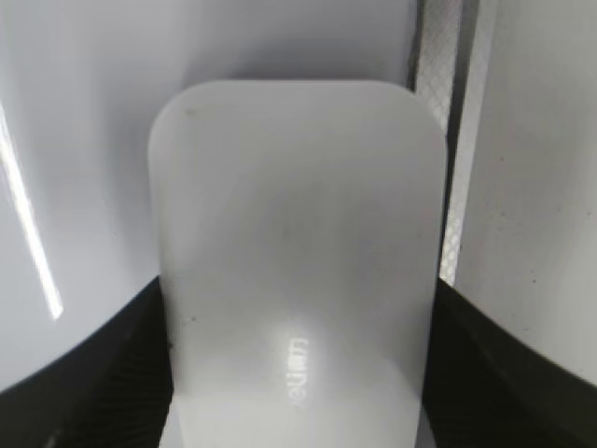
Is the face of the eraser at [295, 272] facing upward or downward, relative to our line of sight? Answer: down
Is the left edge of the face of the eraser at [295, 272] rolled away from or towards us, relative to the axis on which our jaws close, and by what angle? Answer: away by 1 degree
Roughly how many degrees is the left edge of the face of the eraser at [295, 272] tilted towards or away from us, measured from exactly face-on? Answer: 0 degrees
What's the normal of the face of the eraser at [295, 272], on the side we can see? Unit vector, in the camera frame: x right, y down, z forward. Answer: x=0.00, y=0.27, z=-0.96
